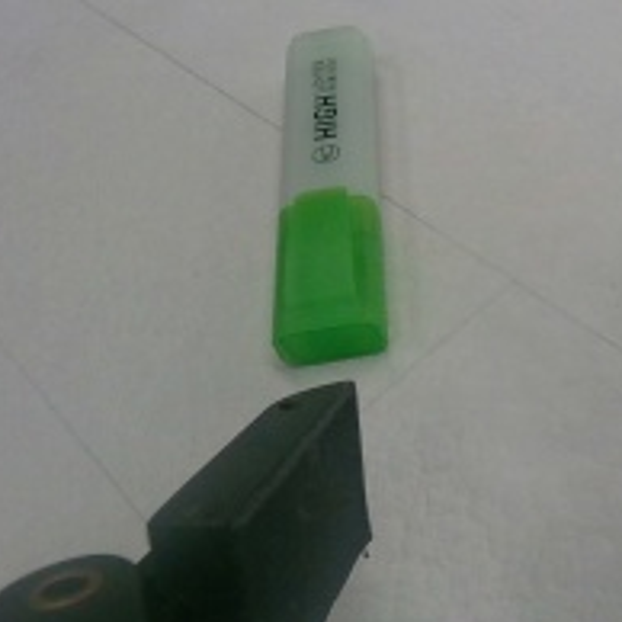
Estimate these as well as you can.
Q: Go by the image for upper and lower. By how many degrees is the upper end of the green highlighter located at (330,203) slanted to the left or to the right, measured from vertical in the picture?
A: 0°.
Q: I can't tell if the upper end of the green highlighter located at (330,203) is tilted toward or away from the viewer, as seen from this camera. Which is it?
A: Away from the viewer.
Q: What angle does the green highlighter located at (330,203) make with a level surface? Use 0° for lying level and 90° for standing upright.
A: 0°.
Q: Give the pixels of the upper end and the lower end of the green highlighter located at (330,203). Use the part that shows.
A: (331,24) and (329,364)
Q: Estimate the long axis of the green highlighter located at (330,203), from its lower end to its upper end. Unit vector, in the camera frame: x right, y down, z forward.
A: (0.03, -0.76, 0.65)
